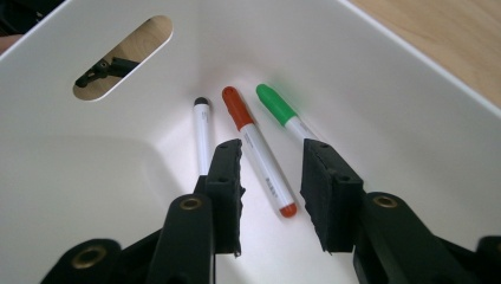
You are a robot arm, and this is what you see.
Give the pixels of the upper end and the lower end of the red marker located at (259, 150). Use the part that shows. (226, 87) and (293, 215)
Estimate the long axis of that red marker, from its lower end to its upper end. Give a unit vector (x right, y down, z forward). (-0.44, -0.85, 0.28)
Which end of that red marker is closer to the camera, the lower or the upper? The lower end
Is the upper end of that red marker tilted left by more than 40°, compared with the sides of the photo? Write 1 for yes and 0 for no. 0
